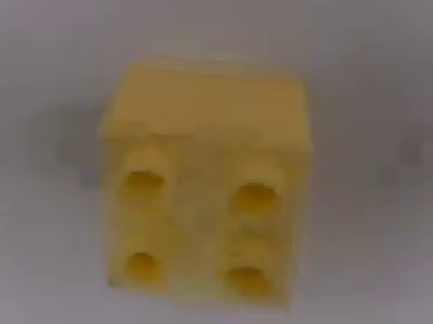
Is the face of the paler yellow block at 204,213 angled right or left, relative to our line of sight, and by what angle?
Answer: 5 degrees left
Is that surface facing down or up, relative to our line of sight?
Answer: Down
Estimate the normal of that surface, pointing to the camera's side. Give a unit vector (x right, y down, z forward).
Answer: x=-0.05, y=0.57, z=-0.82
